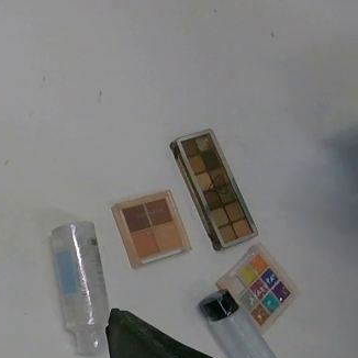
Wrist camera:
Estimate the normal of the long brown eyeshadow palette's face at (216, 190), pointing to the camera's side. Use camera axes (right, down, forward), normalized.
x=0.52, y=-0.33, z=-0.79
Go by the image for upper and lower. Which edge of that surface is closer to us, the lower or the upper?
lower
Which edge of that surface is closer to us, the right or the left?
left
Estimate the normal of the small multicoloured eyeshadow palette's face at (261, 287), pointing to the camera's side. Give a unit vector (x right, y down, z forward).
x=0.54, y=-0.36, z=-0.76
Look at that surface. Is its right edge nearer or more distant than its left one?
more distant
